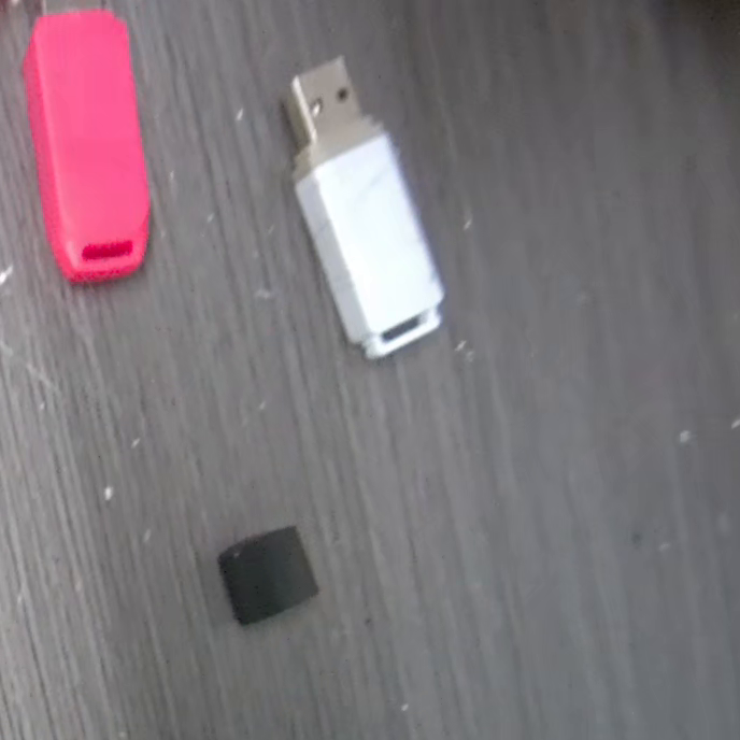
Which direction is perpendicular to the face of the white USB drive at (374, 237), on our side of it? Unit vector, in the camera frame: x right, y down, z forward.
[0.59, -0.20, -0.78]
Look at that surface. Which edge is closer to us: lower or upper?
Lower
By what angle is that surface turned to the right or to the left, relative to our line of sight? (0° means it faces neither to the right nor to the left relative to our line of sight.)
Right by 37°
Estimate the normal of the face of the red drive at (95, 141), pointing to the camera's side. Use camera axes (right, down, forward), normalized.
[0.62, -0.24, -0.75]
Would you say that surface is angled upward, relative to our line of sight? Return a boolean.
True
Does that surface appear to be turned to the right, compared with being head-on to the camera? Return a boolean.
True
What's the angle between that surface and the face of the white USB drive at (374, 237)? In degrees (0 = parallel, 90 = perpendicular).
3°
